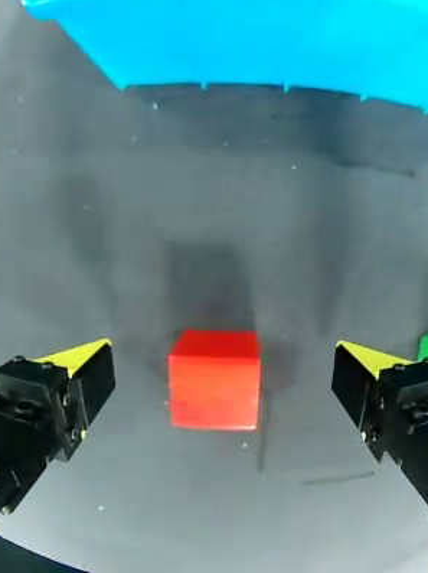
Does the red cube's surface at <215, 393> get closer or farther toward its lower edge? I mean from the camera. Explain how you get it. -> Normal (right, down, forward): (-0.08, 0.18, -0.98)
Result: Farther
